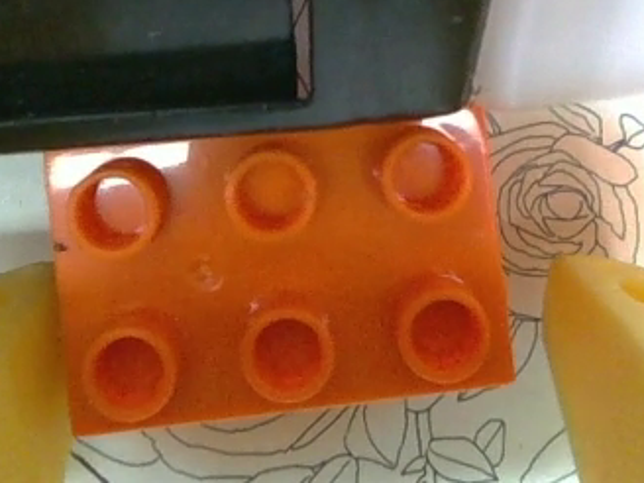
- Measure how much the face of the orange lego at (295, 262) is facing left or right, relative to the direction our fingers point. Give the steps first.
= Normal (right, down, forward): (0.05, 0.28, -0.96)
Fingers: (-0.02, -0.68, 0.74)
Result: Right by 2 degrees.
